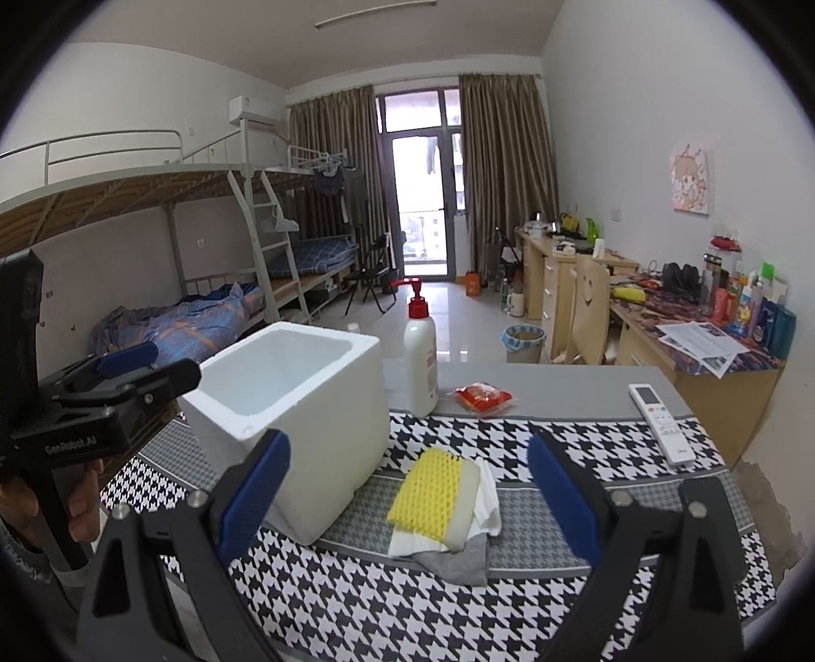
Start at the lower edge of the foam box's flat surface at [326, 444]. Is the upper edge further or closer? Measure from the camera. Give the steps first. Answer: Normal (right, down, forward): (0.87, 0.14, -0.47)
Result: Closer
